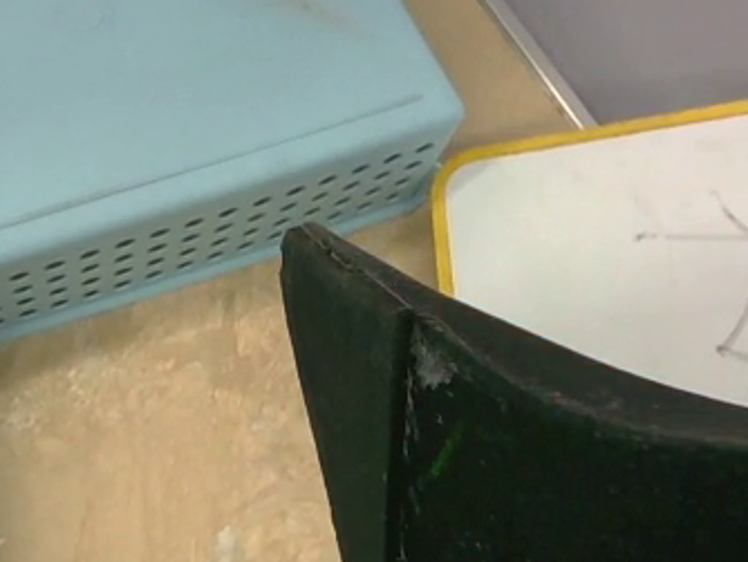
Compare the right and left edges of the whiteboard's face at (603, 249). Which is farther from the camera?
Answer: Left
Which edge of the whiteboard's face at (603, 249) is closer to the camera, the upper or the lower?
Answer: Lower
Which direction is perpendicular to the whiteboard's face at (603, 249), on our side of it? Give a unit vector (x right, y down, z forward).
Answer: x=-0.33, y=-0.24, z=-0.91
